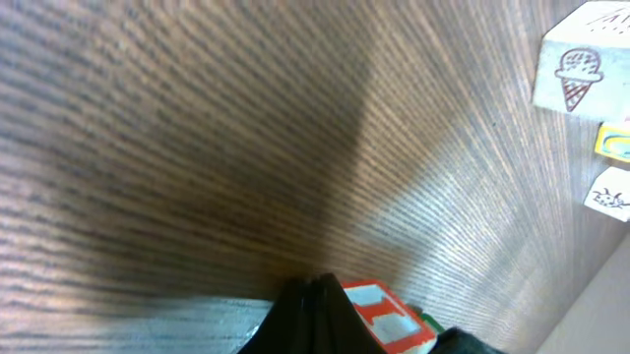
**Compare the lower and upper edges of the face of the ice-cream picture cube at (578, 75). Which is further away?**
the lower edge

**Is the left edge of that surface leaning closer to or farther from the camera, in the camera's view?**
farther from the camera

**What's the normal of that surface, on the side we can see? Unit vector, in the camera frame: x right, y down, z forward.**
[-0.78, 0.59, -0.19]

